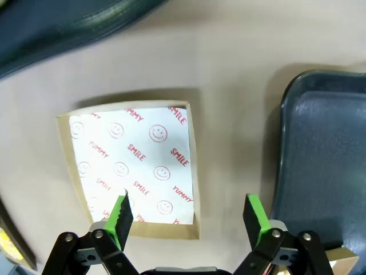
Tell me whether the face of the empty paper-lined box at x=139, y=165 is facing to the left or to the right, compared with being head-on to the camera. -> Left
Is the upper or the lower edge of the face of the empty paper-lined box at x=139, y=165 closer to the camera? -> The upper edge
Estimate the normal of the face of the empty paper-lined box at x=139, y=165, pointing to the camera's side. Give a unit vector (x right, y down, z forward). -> [-0.17, 0.35, -0.92]
